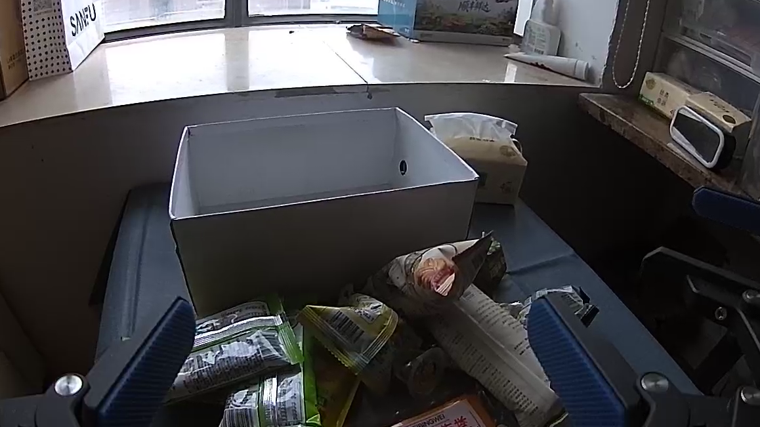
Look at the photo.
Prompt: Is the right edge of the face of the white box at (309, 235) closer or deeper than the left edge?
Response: Deeper

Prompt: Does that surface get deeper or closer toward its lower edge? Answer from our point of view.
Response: Deeper

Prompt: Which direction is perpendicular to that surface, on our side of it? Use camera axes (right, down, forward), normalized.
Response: x=0.38, y=0.55, z=-0.74

